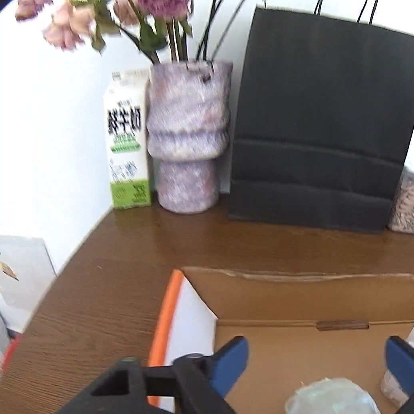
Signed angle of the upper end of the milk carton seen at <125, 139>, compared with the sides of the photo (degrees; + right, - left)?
-5

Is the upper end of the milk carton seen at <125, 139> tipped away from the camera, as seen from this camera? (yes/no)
no

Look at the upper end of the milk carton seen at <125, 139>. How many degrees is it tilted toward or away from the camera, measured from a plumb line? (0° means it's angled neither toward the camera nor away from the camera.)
3° away

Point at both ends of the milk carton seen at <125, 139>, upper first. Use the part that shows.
<123, 71> and <134, 208>

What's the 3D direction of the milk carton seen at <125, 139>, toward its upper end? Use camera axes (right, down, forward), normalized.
(-0.07, -0.90, -0.42)

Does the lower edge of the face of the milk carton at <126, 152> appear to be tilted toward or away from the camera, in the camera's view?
away

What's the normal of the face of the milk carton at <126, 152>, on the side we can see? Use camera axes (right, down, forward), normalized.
(0.01, 0.43, -0.90)

